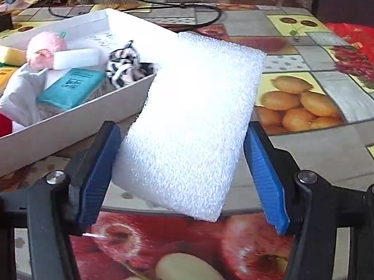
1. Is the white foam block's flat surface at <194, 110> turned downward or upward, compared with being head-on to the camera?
up
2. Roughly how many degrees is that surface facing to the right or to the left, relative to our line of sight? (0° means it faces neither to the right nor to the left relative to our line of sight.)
1° left
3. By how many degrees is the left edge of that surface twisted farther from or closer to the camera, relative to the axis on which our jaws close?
4° farther
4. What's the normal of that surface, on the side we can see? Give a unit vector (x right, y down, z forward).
(-0.04, -0.31, -0.95)
